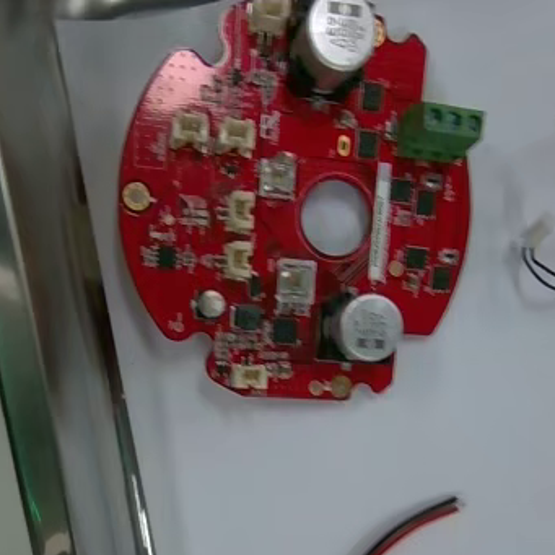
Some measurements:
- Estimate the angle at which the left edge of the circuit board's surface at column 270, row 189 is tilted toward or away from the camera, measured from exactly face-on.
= 13 degrees toward
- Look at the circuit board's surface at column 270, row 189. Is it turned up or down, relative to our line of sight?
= up
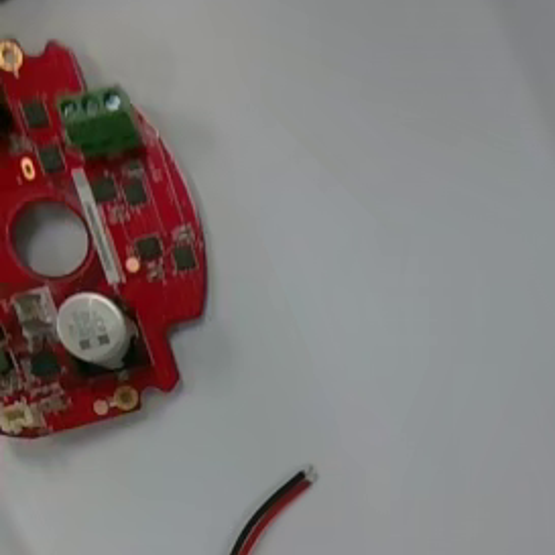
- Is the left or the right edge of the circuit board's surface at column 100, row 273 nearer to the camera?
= right
